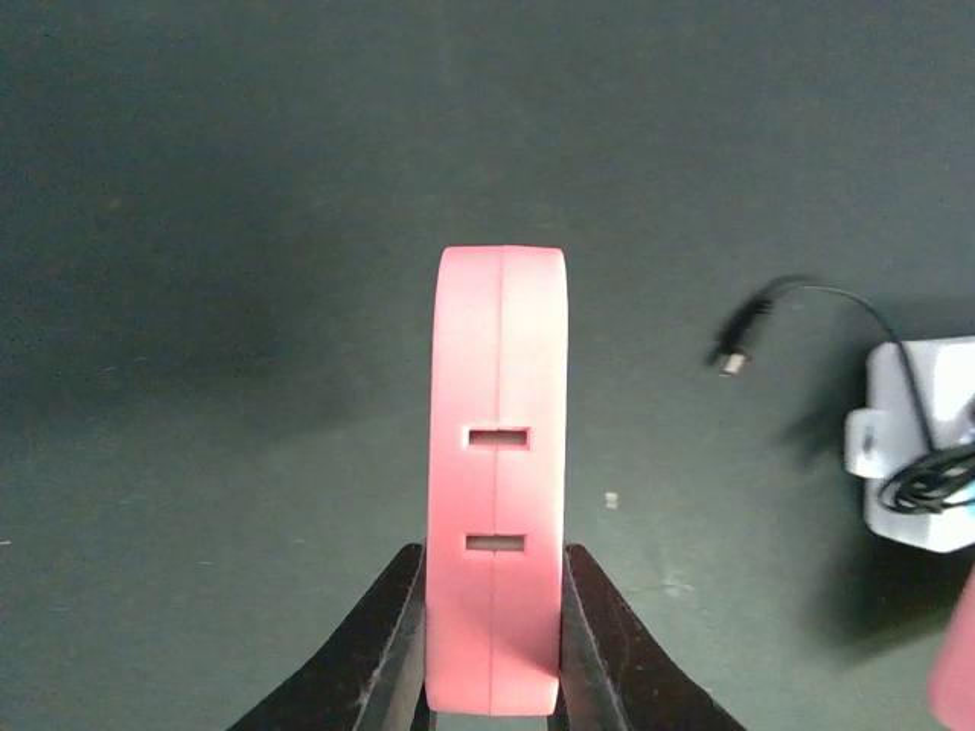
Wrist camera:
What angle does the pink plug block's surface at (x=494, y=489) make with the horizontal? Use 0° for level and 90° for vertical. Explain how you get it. Normal (right, down, forward): x=0.03, y=-0.05, z=-1.00
Up: x=0.42, y=0.02, z=-0.91
Result: 23°
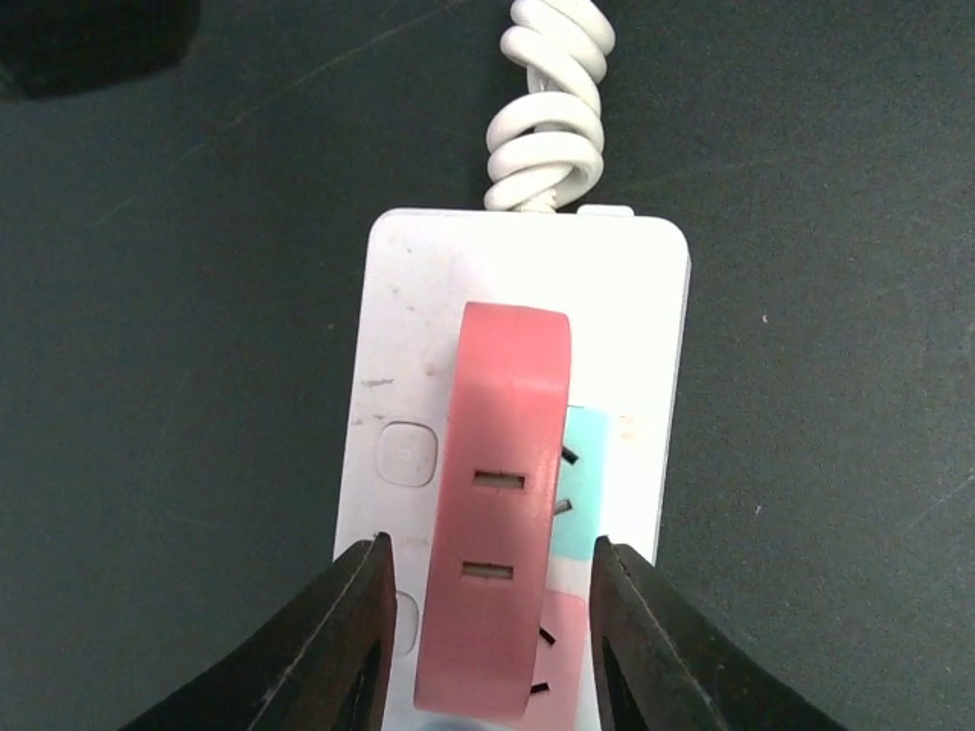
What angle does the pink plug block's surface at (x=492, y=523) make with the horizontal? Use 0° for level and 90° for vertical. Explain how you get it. Normal (right, down, forward): x=-0.05, y=0.01, z=-1.00
Up: x=-0.33, y=-0.06, z=-0.94
Result: 16°
